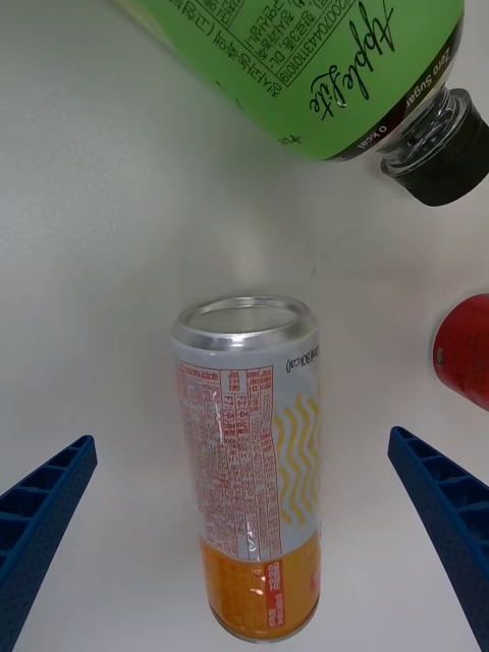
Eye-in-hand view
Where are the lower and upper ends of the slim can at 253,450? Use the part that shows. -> 265,641 and 243,297
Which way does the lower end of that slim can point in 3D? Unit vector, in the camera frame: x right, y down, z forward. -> (0.06, 0.95, 0.30)
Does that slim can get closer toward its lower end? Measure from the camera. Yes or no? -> No.
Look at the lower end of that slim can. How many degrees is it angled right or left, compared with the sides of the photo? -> Right by 4°.
